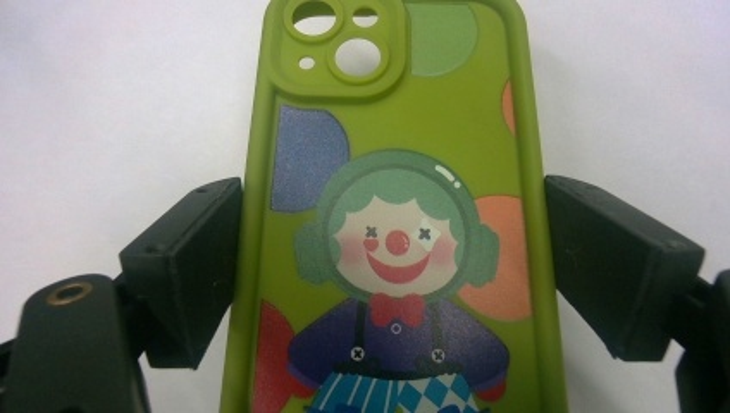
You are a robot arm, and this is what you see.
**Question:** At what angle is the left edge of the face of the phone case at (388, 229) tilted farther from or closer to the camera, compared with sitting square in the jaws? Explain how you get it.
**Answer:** Normal (right, down, forward): x=0.00, y=-0.26, z=-0.96
Line between the fingertips: x=1.00, y=0.01, z=0.01
Result: 1 degree farther

